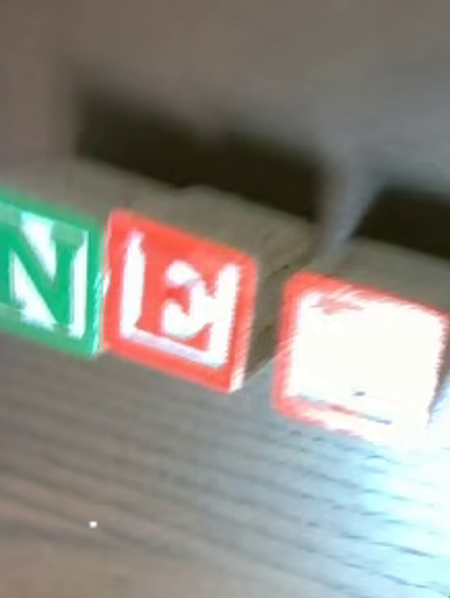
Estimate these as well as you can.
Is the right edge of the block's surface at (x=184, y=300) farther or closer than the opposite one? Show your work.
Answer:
Normal (right, down, forward): x=-0.48, y=0.28, z=-0.83
Result: closer
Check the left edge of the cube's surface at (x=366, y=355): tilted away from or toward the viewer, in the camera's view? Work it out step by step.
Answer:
Normal (right, down, forward): x=-0.47, y=0.27, z=-0.84
Result: away
